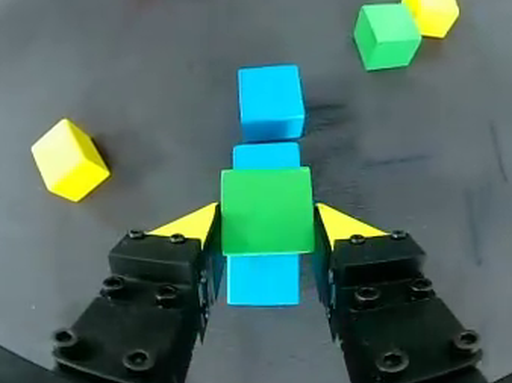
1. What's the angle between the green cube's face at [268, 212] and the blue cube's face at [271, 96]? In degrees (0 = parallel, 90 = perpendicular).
7 deg
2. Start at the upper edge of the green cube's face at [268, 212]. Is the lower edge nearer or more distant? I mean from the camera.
nearer
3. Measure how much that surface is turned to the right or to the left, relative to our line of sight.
0 deg
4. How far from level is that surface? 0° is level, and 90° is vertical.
3 deg
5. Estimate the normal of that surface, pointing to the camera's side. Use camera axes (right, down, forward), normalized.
x=-0.04, y=-0.23, z=-0.97
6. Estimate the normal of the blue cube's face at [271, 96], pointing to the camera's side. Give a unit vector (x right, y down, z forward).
x=-0.07, y=-0.12, z=-0.99
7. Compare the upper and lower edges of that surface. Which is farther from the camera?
upper
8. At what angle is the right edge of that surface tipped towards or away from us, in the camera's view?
2 deg towards
